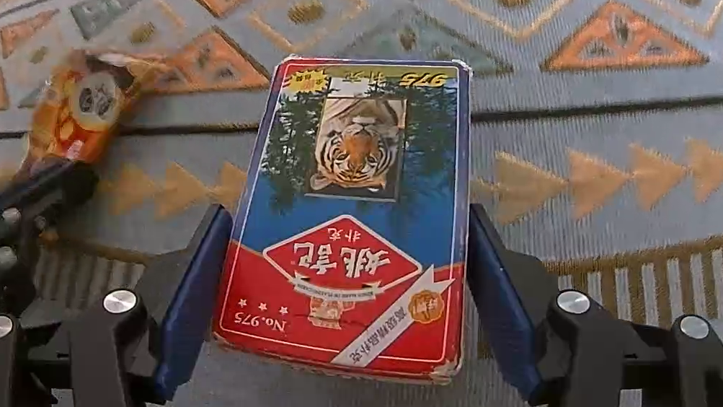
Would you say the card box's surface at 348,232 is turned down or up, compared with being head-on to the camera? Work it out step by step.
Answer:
Normal (right, down, forward): (-0.14, -0.39, -0.91)
Result: Up
